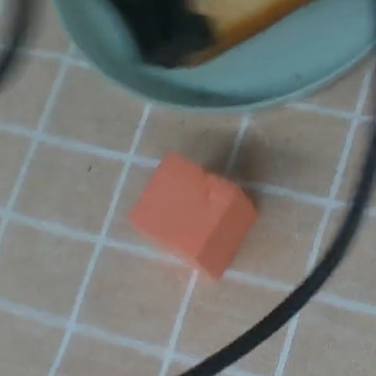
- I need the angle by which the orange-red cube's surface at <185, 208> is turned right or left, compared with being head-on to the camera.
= Left by 19°.
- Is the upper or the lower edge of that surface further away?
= The upper edge.
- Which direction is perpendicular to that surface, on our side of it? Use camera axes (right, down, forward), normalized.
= [-0.30, -0.30, -0.90]
